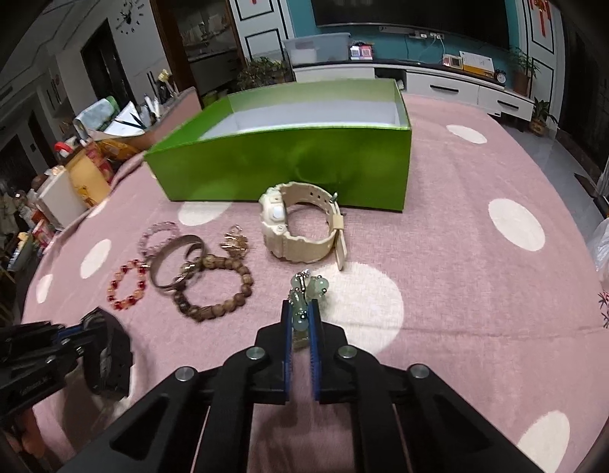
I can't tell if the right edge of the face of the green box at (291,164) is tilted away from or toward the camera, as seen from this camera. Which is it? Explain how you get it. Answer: Normal (right, down, forward): [-0.27, 0.75, -0.61]
Result: toward
